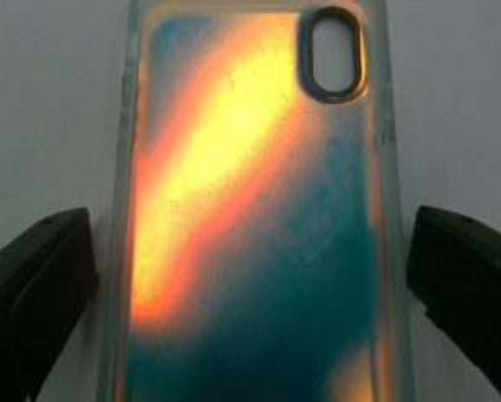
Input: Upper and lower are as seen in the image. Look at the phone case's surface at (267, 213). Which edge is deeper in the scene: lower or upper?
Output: Upper
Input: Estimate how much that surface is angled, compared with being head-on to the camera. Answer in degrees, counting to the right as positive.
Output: 8
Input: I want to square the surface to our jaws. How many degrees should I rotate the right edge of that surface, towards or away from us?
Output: 0 deg
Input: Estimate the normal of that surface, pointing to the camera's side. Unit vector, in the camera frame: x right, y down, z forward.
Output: [0.09, -0.19, -0.98]
